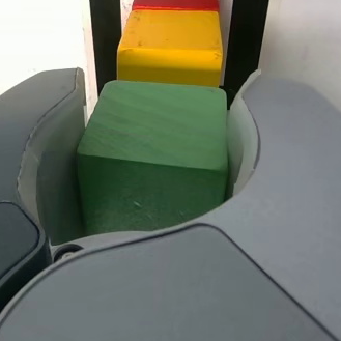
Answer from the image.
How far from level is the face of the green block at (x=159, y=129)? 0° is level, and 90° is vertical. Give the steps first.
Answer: Normal (right, down, forward): (0.05, -0.68, -0.73)
Up: (-0.06, 0.68, -0.73)
Result: 87 deg
